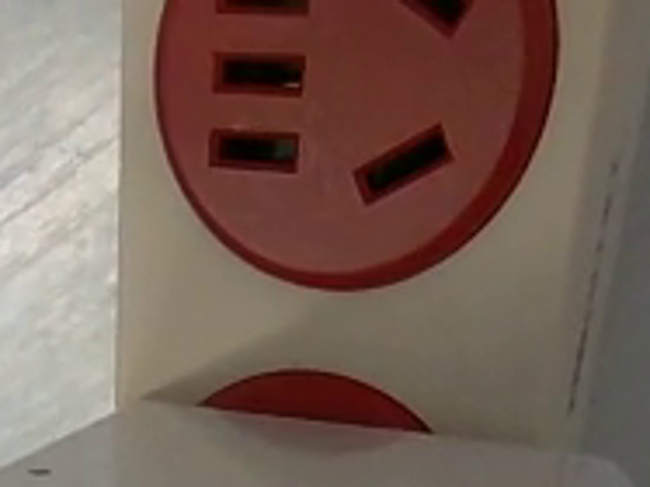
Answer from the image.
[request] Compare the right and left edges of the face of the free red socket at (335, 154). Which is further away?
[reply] The left edge
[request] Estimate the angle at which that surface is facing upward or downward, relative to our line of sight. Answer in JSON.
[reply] {"direction": "down", "degrees": 5}
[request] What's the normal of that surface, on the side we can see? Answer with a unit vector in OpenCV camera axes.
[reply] [-0.22, 0.14, -0.96]
